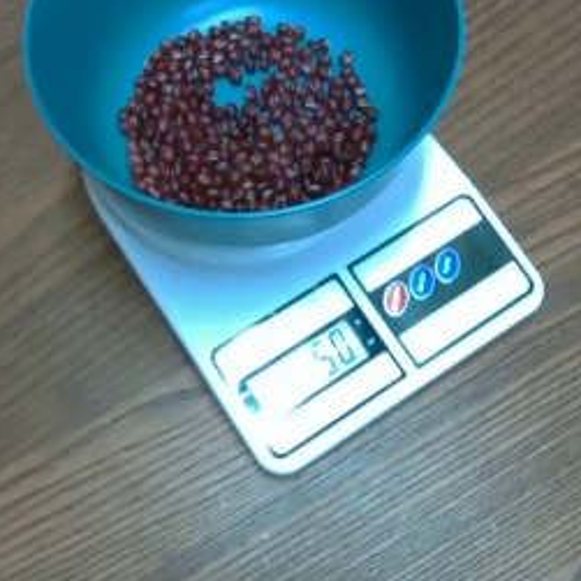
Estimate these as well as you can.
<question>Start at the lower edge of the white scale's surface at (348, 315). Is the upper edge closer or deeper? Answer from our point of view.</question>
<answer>Deeper.</answer>
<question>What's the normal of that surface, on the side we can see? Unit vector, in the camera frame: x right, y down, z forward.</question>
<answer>[0.04, -0.28, -0.96]</answer>
